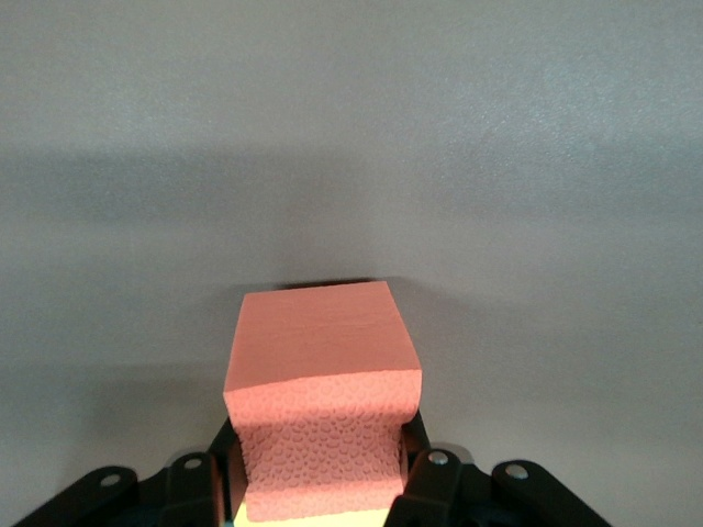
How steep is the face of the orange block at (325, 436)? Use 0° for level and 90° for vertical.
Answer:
8°.
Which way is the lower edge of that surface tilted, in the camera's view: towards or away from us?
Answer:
Away.
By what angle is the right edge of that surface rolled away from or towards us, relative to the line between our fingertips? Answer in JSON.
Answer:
{"direction": "away", "degrees": 5}
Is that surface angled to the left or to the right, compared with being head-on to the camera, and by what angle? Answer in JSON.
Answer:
{"direction": "right", "degrees": 3}
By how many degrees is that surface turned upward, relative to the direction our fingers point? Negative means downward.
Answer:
-13
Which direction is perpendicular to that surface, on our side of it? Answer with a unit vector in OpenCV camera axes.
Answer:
x=0.09, y=0.33, z=-0.94
